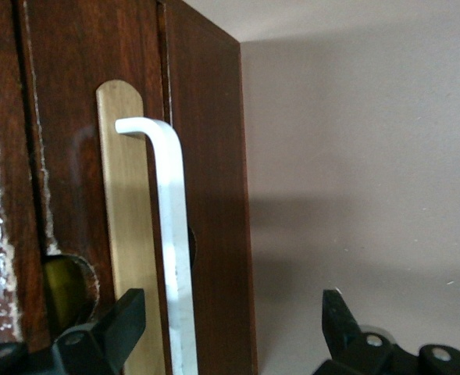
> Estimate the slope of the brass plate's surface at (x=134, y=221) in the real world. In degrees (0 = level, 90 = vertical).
85 degrees
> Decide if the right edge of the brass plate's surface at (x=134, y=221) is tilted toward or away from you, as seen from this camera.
away
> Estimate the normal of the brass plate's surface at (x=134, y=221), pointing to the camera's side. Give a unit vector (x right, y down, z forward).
(0.81, -0.08, -0.58)
